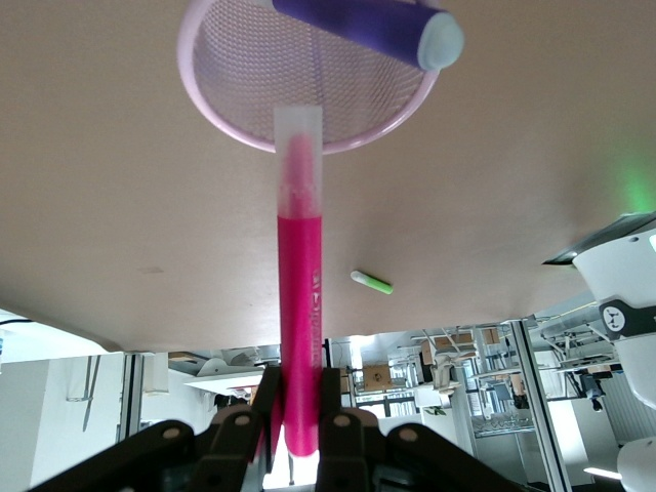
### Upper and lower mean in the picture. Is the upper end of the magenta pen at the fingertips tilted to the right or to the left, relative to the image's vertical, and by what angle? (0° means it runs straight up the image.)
left by 1°

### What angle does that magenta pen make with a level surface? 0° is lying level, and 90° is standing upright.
50°

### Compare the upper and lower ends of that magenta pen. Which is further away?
lower

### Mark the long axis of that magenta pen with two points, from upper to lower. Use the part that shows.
<296, 106> and <304, 456>

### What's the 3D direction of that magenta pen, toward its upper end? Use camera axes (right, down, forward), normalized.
(0.00, -0.96, -0.29)

